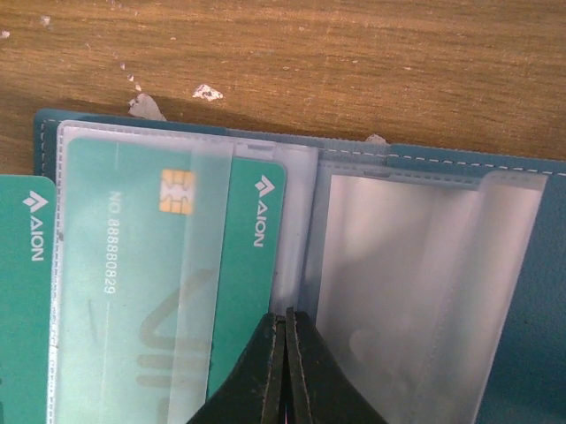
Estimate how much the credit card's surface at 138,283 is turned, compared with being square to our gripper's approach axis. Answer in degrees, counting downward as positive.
-16
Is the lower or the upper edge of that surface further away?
lower
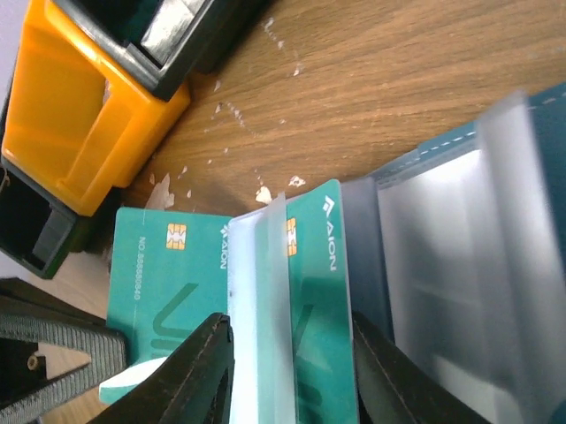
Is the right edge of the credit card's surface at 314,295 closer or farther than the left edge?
closer
